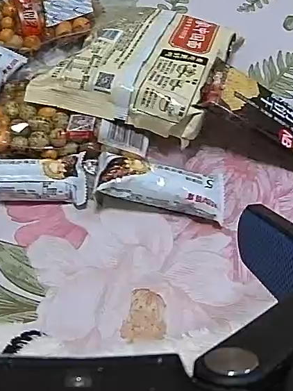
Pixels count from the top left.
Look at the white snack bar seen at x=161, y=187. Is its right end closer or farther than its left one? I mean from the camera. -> farther
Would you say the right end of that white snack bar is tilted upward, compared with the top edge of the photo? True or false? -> false
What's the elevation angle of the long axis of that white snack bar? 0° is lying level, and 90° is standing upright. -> 13 degrees
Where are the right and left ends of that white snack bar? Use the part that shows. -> x=226, y=202 and x=96, y=171
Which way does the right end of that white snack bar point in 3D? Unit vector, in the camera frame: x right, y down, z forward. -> x=0.96, y=0.23, z=0.15
